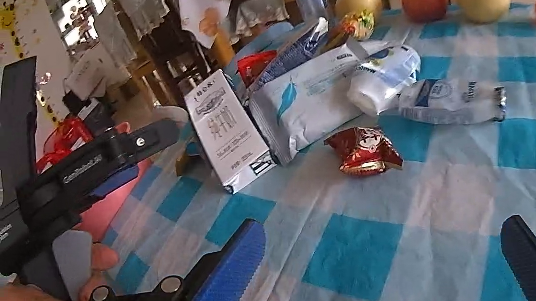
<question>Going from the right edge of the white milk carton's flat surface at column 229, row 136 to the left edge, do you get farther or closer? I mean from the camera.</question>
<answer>farther</answer>
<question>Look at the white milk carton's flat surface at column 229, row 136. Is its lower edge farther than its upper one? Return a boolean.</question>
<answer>false</answer>
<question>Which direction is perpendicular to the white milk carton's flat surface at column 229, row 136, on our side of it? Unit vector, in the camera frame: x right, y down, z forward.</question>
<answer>(-0.38, -0.39, -0.84)</answer>
